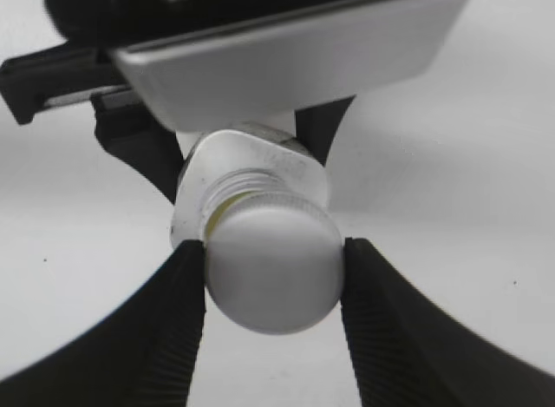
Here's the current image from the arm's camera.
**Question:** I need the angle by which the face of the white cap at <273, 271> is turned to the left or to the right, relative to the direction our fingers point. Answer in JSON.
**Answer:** {"direction": "left", "degrees": 4}

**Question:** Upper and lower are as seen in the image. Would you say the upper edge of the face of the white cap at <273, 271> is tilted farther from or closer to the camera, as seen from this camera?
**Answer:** Closer

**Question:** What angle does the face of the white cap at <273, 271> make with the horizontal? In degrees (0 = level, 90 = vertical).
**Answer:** 11 degrees

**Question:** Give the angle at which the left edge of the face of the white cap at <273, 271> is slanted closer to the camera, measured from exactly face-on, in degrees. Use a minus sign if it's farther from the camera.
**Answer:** -3

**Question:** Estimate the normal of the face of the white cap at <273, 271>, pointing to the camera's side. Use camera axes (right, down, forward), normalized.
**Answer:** [-0.04, 0.24, -0.97]

